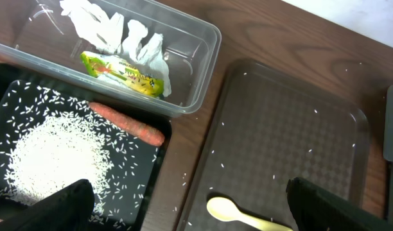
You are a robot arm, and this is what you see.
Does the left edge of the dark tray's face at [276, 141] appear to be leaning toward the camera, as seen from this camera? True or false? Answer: True
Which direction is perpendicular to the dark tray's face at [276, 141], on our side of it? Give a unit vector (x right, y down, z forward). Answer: (0.20, -0.19, -0.96)
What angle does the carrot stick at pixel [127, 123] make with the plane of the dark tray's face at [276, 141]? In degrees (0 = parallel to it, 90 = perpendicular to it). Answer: 7 deg
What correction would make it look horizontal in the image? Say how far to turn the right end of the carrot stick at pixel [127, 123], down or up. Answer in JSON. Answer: {"turn": "up", "degrees": 28}
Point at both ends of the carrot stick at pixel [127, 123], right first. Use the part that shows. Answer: [163, 142] and [89, 103]
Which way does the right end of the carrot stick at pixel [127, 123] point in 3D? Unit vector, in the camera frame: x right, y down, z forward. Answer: (0.89, 0.46, -0.05)
